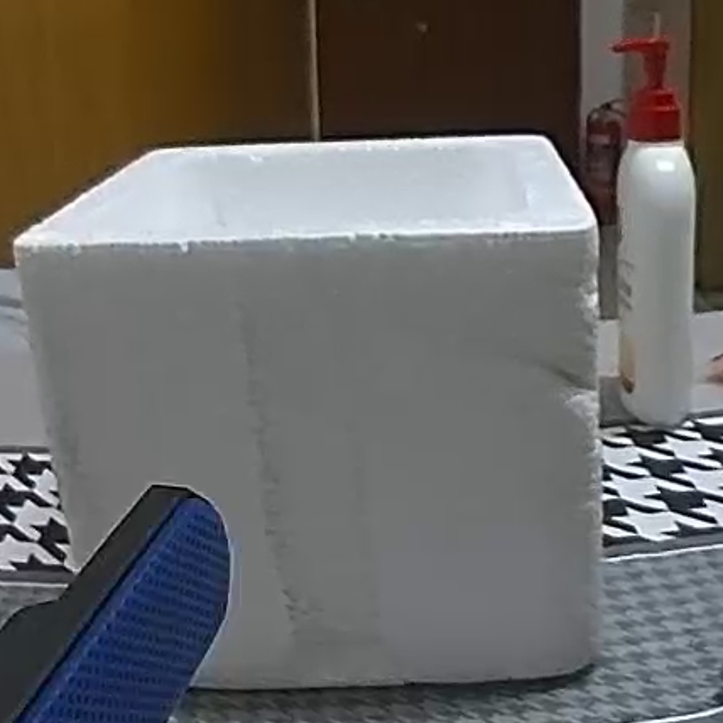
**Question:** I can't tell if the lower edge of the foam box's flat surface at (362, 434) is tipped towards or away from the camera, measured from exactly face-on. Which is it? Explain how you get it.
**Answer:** Normal (right, down, forward): (-0.06, 0.36, -0.93)
Result: away

